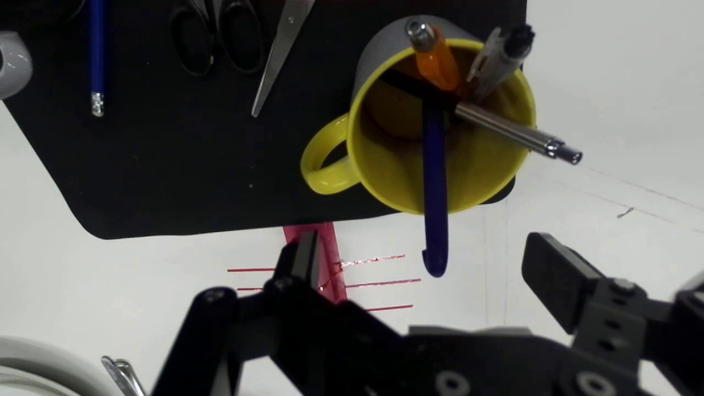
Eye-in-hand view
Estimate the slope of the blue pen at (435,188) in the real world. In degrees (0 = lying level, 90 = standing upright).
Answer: 53°
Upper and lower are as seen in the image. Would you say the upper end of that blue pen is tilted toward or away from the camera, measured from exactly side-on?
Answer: Away from the camera
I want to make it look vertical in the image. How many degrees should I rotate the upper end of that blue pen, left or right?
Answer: Turn it 2° right
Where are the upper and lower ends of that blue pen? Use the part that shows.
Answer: (432,100) and (437,276)
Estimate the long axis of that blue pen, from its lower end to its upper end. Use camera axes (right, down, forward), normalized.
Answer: [0.05, -0.93, 0.36]
